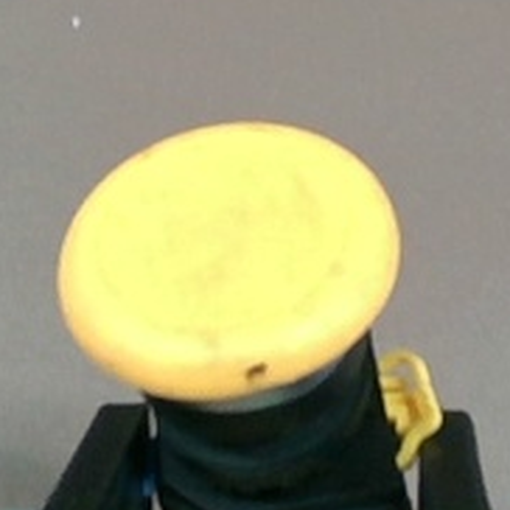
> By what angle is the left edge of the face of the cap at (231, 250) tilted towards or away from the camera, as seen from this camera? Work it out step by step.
Normal (right, down, forward): [-0.13, -0.61, -0.78]
Result: 10 degrees away from the camera
